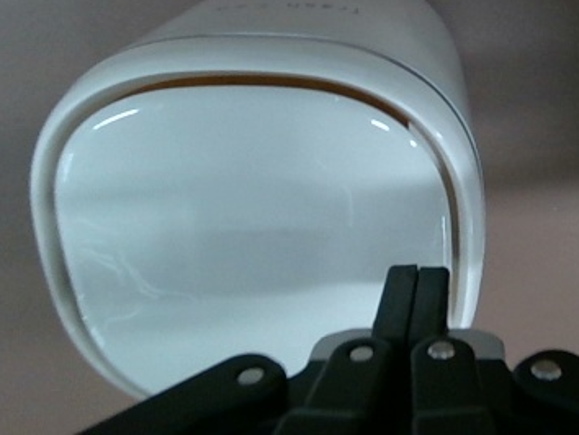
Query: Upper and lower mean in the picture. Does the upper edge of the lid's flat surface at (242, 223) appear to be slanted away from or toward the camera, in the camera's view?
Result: toward
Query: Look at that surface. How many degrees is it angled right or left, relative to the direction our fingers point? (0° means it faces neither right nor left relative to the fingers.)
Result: right by 3°
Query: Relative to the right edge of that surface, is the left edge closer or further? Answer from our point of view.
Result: further
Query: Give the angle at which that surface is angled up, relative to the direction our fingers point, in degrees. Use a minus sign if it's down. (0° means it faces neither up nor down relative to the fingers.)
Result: -13
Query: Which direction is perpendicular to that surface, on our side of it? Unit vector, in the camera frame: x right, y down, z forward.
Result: (-0.19, 0.54, -0.82)
